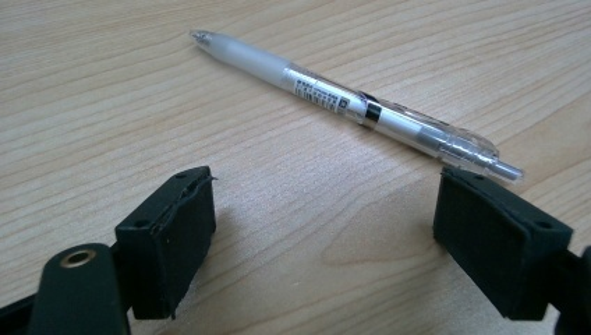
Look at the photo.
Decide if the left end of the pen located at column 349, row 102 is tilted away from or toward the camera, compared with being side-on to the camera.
Away from the camera.

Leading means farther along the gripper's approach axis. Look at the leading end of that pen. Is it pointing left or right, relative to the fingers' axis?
Left.

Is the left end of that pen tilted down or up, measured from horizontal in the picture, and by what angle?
23 degrees up.

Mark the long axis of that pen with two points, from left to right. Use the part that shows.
column 190, row 35 and column 522, row 176

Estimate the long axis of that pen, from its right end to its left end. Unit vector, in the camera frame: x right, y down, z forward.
x=-0.87, y=-0.44, z=0.24

